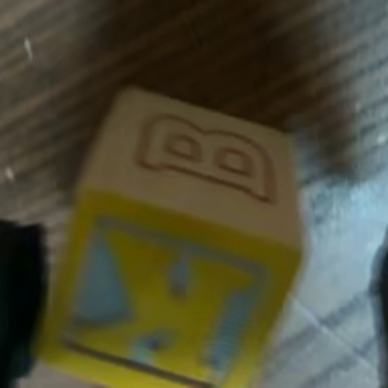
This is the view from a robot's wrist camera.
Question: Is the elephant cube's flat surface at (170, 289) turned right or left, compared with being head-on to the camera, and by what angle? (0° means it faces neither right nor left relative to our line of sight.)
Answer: 4 deg left

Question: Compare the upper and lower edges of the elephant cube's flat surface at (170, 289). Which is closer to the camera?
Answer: The upper edge

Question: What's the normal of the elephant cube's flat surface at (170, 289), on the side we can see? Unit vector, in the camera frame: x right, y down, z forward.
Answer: x=-0.03, y=0.41, z=-0.91

